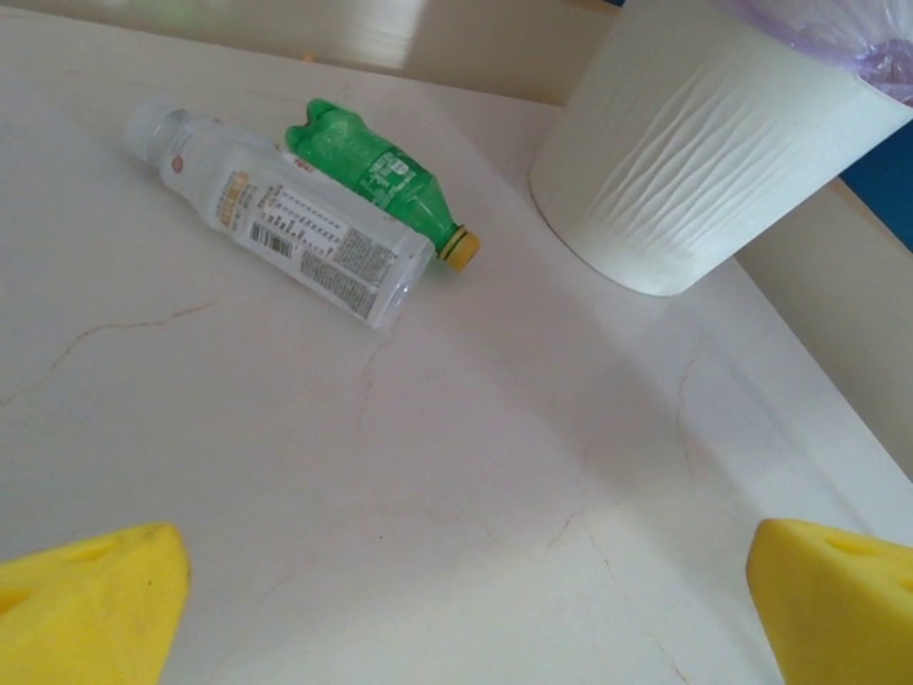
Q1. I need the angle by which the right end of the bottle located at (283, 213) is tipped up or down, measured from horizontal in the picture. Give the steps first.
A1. Ends: right (408, 298); left (134, 112)
Result: down by 34°

